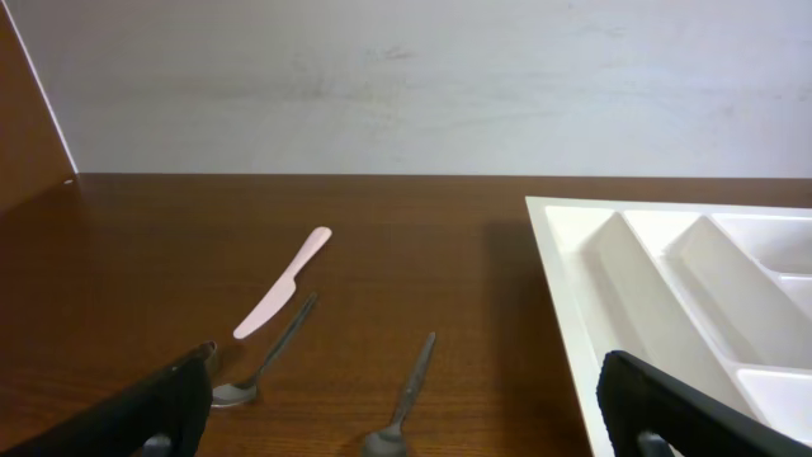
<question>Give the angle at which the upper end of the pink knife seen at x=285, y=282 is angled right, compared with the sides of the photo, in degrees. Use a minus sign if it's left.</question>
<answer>36</answer>
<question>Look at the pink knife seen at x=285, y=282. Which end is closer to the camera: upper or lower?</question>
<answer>lower</answer>
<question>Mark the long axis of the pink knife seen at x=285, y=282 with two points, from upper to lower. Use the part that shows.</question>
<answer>x=325, y=226 and x=242, y=342</answer>
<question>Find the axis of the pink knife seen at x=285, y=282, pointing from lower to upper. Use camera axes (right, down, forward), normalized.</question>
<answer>x=0.22, y=-0.52, z=0.82</answer>
